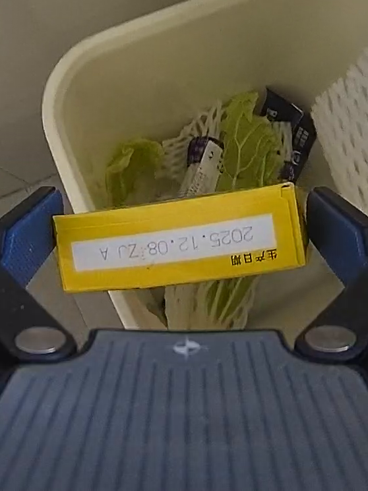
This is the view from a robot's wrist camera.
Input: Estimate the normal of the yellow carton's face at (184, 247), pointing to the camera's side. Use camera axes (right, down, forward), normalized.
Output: [-0.15, 0.19, -0.97]
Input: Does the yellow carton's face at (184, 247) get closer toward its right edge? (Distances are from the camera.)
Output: Yes
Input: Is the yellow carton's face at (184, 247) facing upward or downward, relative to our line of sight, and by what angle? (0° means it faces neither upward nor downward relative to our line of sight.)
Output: 12° downward
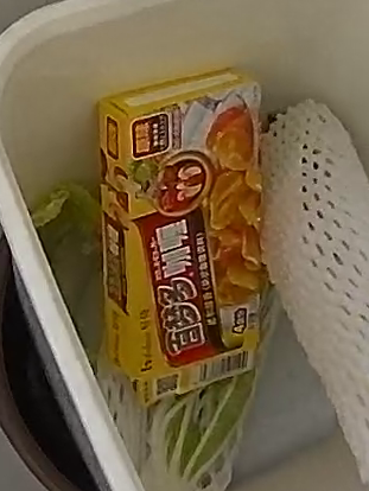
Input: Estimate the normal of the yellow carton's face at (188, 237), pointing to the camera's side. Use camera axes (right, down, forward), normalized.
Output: [0.40, 0.43, -0.81]
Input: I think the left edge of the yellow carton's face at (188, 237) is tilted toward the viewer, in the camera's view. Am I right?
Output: Yes
